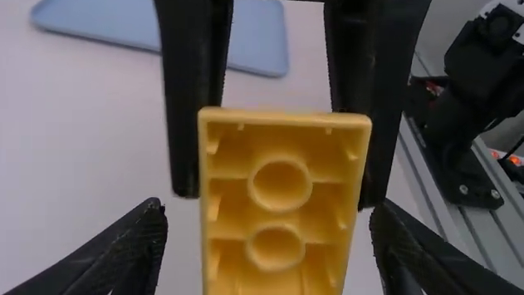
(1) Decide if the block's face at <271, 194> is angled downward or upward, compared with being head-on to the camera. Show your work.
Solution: Normal (right, down, forward): (-0.03, 0.46, -0.89)
Result: Down.
